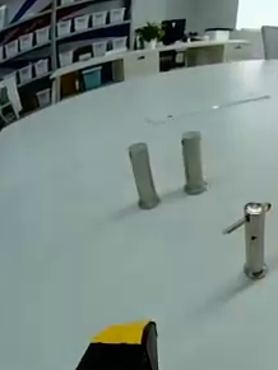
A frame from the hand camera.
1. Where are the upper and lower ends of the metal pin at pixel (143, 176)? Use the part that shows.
(136, 143) and (150, 208)
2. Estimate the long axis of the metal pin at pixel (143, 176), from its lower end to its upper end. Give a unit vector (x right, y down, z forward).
[-0.23, -0.85, -0.47]
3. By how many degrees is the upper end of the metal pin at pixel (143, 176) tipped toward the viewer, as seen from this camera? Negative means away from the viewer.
27
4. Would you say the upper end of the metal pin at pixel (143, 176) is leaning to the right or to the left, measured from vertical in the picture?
Left.
